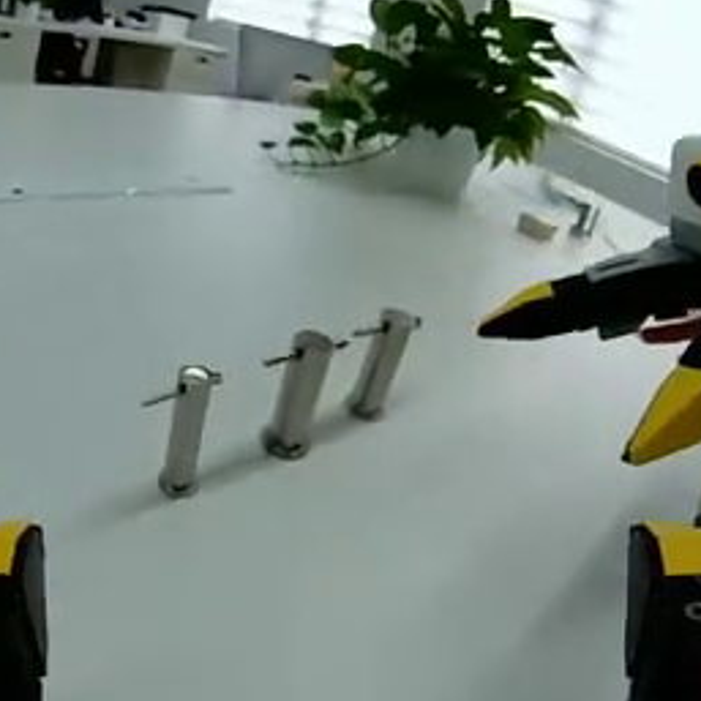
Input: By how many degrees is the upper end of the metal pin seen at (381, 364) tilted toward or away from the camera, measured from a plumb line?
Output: Toward by 2 degrees
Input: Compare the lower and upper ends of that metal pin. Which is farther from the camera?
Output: Lower
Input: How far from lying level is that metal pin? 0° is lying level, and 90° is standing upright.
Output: 88 degrees
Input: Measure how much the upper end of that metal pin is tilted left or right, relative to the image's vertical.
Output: Right by 20 degrees
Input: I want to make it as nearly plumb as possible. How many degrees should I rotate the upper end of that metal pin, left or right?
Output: Turn it right by 1 degree
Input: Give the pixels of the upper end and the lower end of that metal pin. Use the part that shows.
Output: (400, 309) and (361, 418)
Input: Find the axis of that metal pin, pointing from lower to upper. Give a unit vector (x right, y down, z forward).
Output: x=0.26, y=-0.82, z=-0.51
